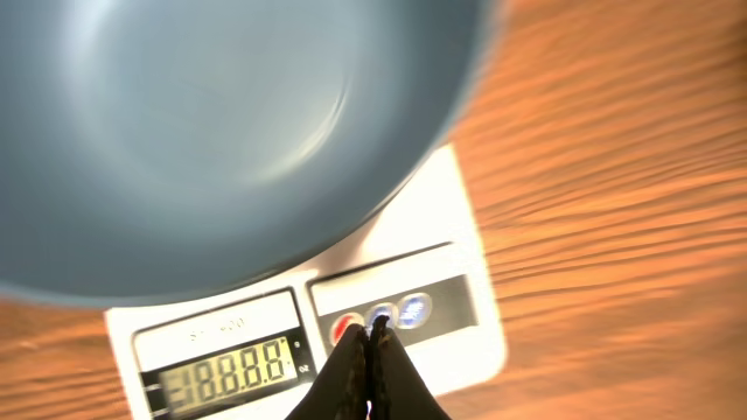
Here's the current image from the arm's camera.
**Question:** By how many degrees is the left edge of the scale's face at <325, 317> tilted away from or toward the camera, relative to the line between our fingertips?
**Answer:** Toward the camera by 5°.

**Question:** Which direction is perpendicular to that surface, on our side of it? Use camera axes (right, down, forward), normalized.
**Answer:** [0.09, -0.01, -1.00]

